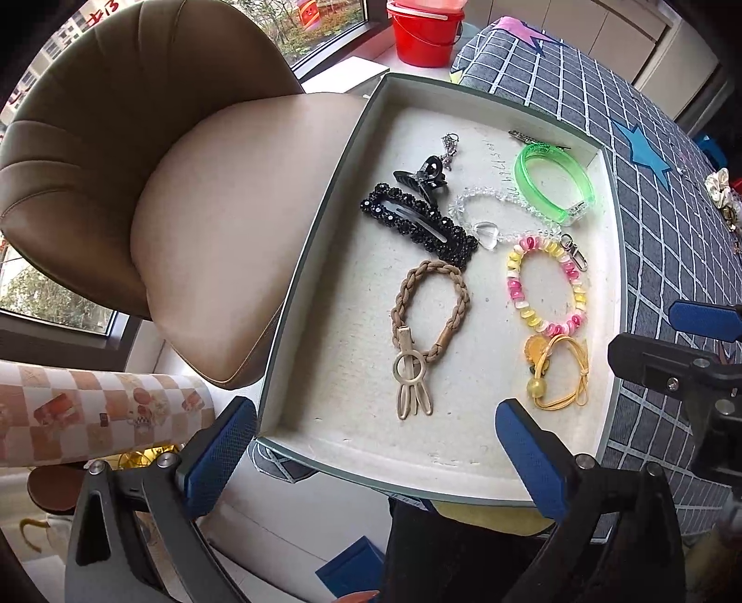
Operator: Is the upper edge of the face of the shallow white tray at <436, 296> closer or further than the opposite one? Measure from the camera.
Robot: further
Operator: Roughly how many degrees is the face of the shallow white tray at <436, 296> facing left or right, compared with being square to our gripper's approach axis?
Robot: left by 5 degrees
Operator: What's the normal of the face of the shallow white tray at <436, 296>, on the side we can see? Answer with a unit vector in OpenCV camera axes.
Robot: x=-0.07, y=-0.22, z=-0.97
